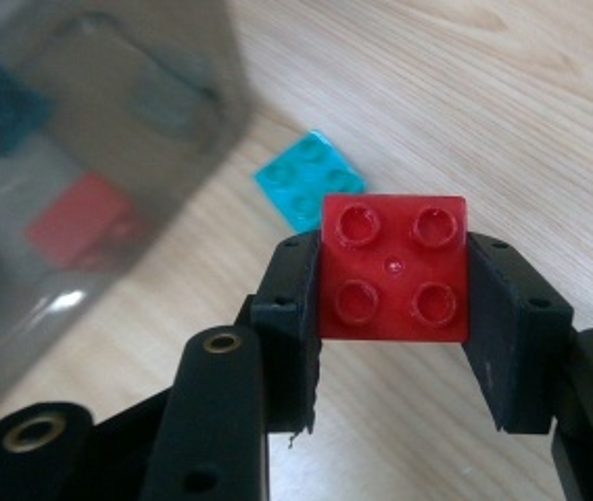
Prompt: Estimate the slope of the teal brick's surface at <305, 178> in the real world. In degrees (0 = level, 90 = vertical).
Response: 4 degrees

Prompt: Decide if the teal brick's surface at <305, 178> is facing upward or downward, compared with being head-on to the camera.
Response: Upward

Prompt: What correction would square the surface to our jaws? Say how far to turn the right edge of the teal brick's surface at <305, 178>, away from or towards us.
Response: Turn it away from us by 2 degrees

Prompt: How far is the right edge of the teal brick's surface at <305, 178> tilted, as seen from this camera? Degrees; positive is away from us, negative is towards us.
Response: -6

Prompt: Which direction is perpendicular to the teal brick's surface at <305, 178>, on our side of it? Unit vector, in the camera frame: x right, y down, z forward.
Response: [-0.12, -0.21, -0.97]

